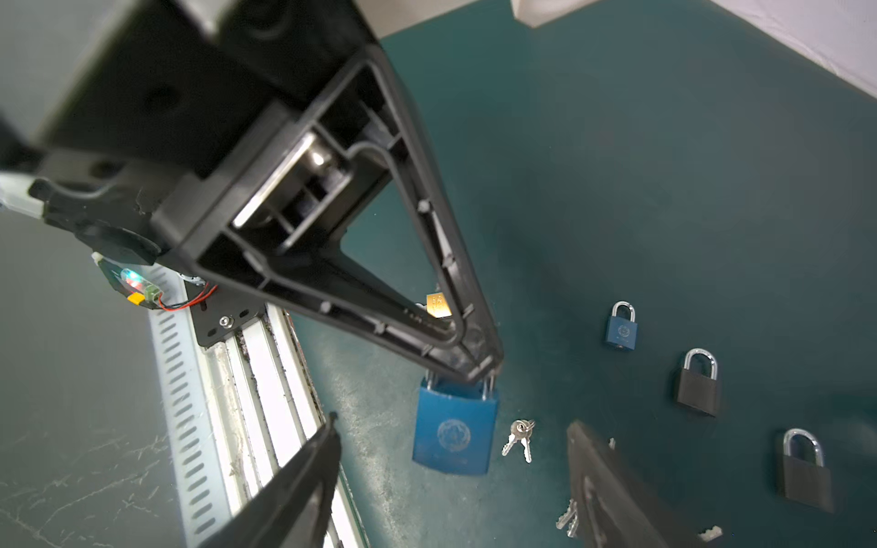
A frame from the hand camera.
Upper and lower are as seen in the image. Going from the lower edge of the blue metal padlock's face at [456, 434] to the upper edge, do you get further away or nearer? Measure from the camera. nearer
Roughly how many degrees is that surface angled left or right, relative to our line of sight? 5 deg left
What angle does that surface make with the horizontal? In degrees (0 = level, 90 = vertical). 30 deg
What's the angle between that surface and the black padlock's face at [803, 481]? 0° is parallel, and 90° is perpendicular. 32 deg
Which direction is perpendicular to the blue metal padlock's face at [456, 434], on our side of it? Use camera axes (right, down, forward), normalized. [-0.13, 0.14, -0.98]
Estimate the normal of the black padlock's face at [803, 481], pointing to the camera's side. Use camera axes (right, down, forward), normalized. [-0.18, -0.40, -0.90]
